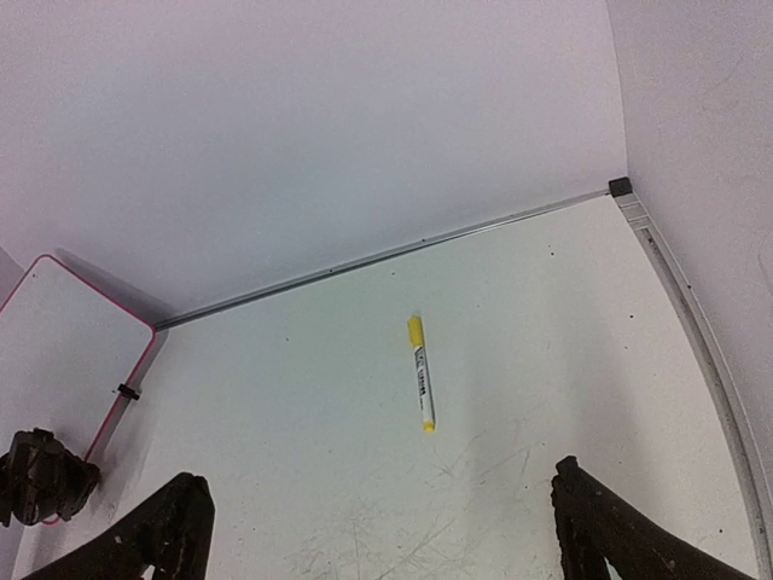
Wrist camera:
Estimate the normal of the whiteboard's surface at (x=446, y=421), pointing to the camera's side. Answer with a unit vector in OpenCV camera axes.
[-0.41, -0.63, -0.66]
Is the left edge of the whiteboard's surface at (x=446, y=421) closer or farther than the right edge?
Farther.
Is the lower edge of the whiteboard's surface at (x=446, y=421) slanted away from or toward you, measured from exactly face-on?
Toward me.
